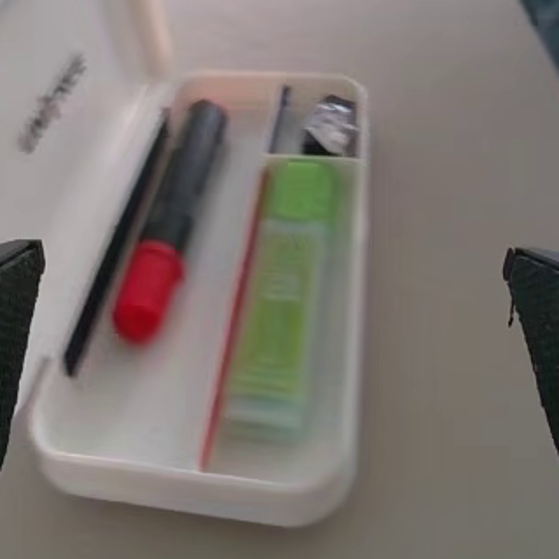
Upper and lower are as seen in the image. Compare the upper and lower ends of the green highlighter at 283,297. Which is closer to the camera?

the lower end

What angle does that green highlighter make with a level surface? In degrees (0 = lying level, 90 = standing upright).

0°

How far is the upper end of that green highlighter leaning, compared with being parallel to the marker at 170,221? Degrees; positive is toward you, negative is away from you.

0

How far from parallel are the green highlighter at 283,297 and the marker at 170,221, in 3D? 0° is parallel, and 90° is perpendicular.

1°

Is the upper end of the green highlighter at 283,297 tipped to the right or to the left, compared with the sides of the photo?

to the right

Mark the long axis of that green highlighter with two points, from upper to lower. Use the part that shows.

308,160 and 257,437

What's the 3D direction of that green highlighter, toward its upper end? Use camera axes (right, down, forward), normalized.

(0.14, -0.72, 0.68)

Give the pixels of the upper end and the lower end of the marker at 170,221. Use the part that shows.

213,103 and 128,340

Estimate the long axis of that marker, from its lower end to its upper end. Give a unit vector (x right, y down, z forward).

(0.12, -0.72, 0.68)

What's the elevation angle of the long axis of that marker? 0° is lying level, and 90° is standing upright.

0°

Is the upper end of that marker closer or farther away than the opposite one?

farther away

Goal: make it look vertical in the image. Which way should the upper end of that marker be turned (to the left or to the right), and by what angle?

turn it to the left by 20°

